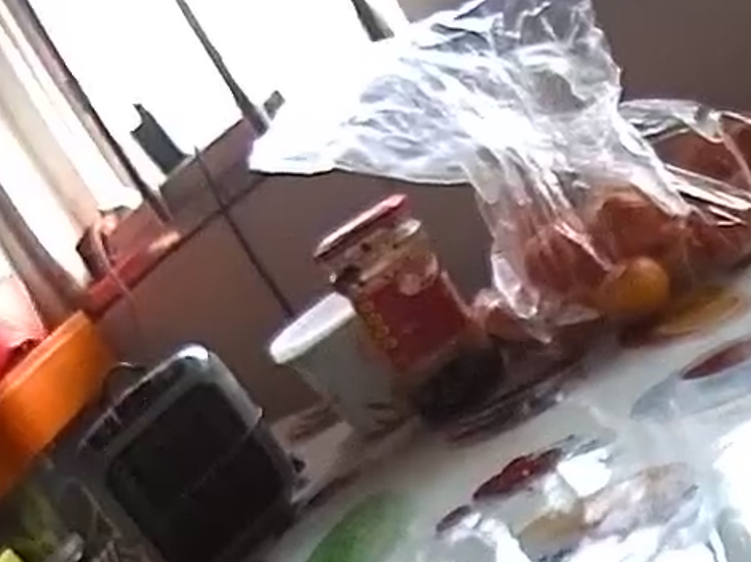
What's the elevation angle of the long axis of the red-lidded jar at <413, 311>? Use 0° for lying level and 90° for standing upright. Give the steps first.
Ends: upper <361, 213>; lower <468, 409>
Axis, lower to upper (right, down, forward): x=-0.49, y=-0.86, z=-0.14
Up: x=-0.58, y=-0.80, z=-0.13
Result: 84°
